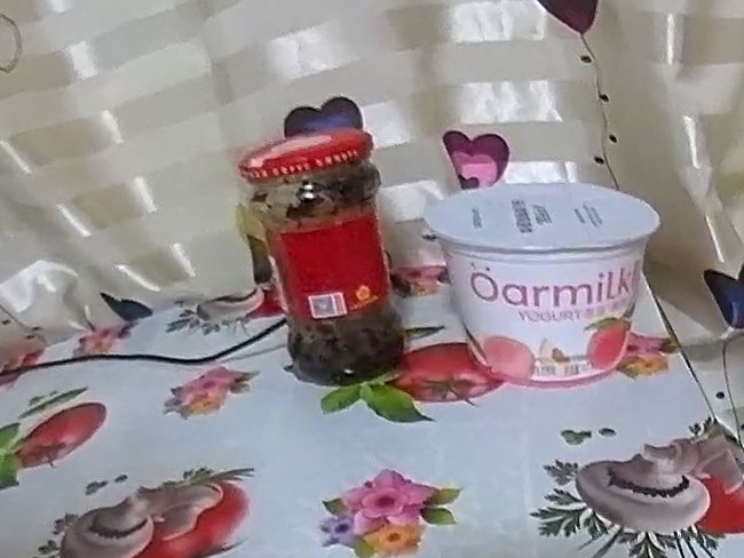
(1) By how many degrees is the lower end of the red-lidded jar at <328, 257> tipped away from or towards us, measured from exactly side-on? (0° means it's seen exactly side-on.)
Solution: 20° away
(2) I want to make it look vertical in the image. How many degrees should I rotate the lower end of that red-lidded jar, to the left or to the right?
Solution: turn it 11° left
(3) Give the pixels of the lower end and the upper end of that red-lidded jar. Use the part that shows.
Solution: <353, 382> and <303, 133>
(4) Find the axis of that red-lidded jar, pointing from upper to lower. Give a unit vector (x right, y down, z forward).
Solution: (0.15, 0.91, 0.38)
